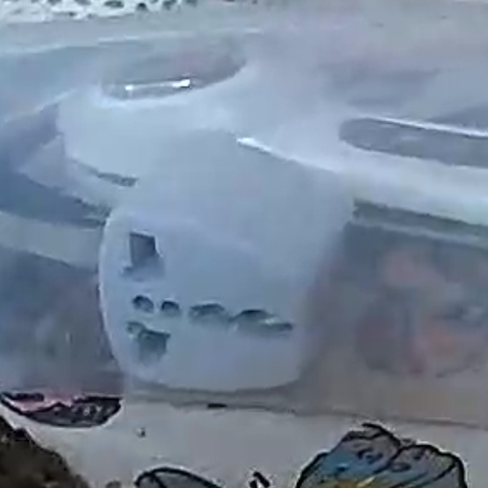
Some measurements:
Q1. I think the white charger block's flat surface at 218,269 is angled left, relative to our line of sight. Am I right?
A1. yep

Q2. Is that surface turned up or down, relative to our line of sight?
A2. down

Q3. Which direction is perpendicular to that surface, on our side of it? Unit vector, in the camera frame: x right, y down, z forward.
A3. x=-0.32, y=0.58, z=-0.75

